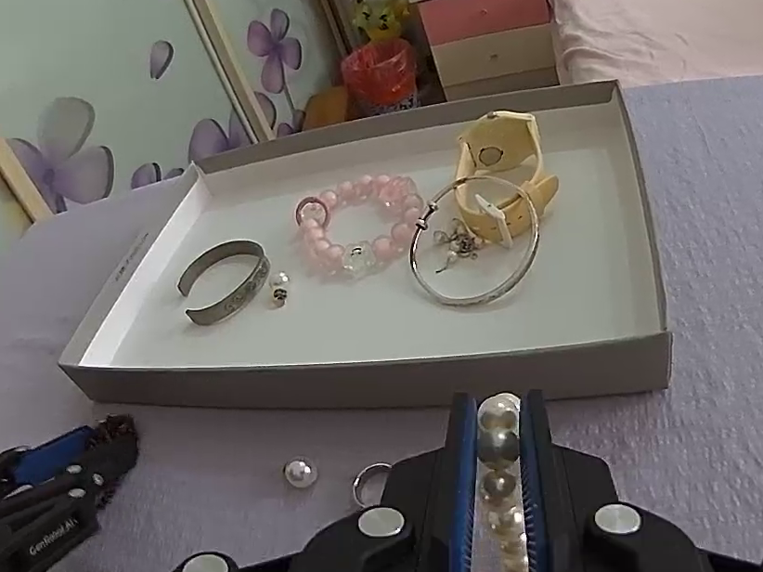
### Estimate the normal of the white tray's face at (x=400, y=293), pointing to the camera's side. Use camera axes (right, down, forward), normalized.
x=-0.36, y=-0.67, z=-0.65

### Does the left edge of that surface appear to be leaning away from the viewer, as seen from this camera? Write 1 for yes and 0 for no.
1

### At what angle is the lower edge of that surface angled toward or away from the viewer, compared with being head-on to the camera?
44° toward

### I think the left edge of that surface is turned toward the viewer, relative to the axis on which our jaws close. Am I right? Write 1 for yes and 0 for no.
0

